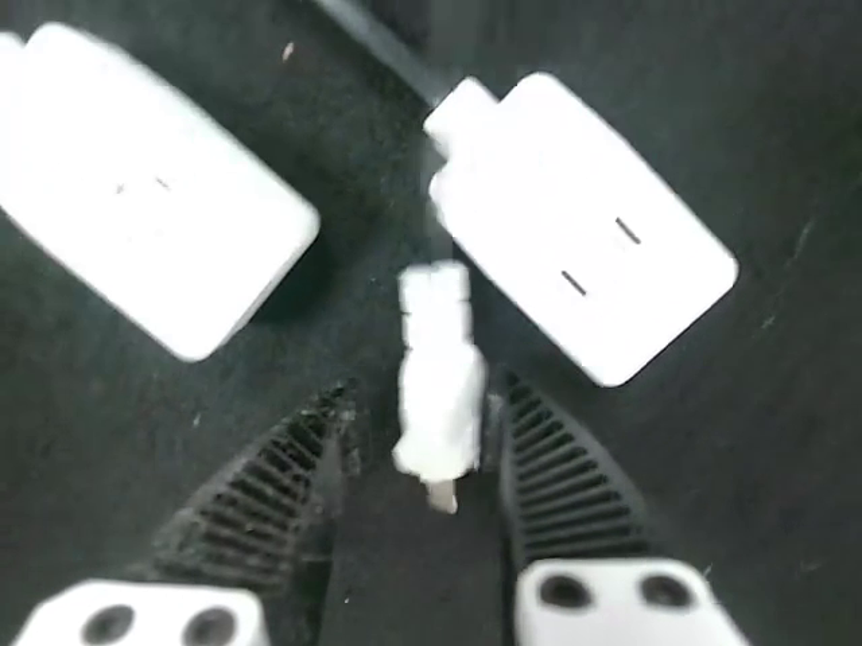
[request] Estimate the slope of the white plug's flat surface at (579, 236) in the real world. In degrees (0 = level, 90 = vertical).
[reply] 6 deg
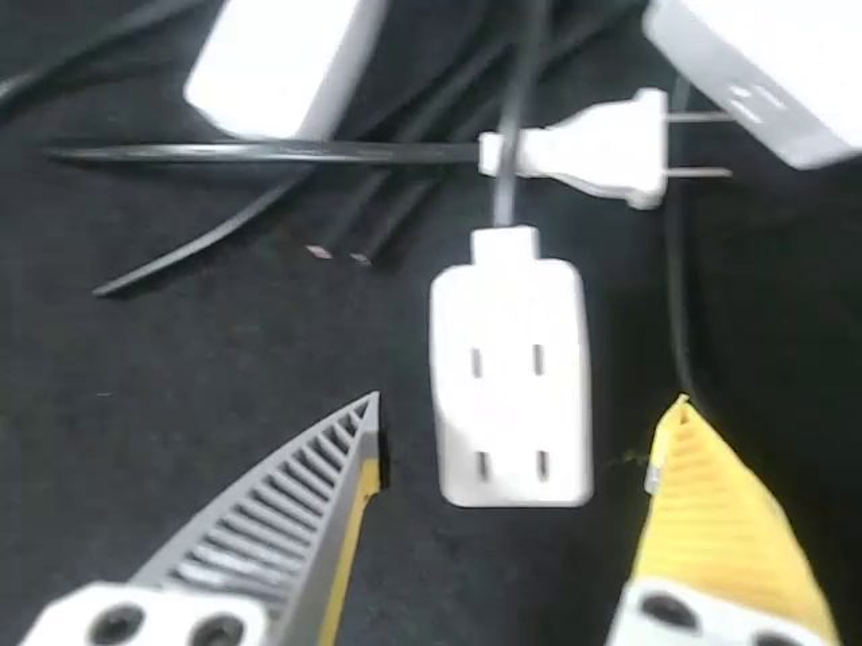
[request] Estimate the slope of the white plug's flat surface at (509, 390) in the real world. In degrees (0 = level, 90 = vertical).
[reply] 2 deg
